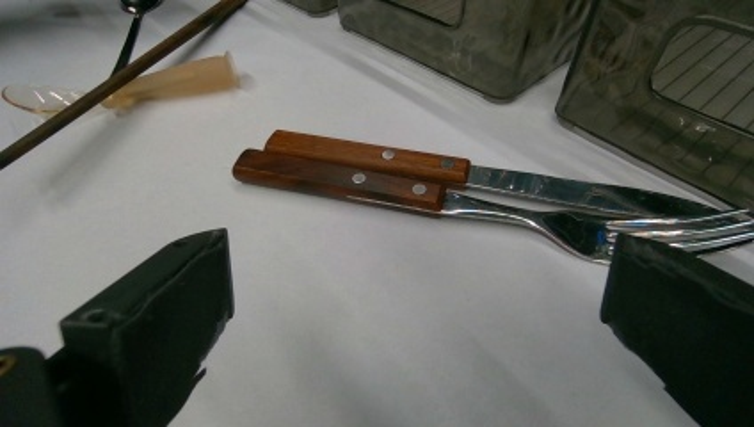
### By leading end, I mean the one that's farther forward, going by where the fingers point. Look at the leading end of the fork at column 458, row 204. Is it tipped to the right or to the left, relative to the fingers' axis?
left

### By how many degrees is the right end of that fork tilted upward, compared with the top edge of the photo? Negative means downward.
-11

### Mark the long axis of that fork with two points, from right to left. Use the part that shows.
column 747, row 262 and column 234, row 160

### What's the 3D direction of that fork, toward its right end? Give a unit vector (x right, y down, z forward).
x=0.96, y=0.20, z=-0.20

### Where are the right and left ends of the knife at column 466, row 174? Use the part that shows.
column 715, row 218 and column 266, row 139

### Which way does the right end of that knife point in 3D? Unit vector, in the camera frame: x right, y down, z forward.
x=0.96, y=0.19, z=-0.18

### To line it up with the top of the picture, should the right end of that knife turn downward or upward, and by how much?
turn it up by 10 deg

